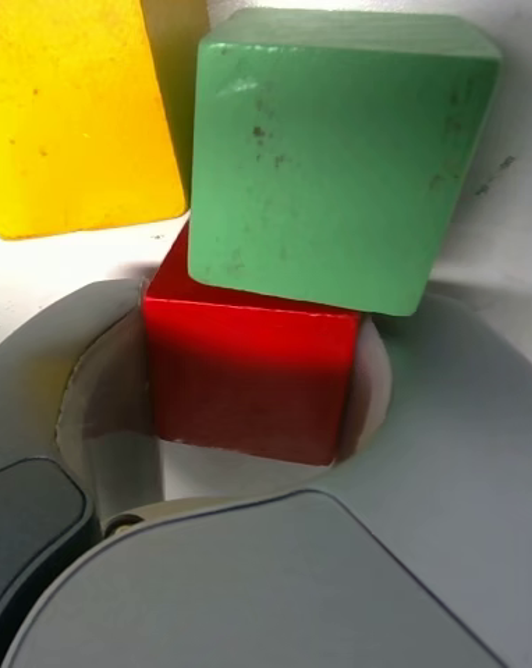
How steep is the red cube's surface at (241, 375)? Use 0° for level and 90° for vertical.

3°.

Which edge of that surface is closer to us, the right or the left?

The right edge.

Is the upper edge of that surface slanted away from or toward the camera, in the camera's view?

Toward.

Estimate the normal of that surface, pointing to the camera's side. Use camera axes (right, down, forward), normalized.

x=-0.13, y=0.54, z=-0.83

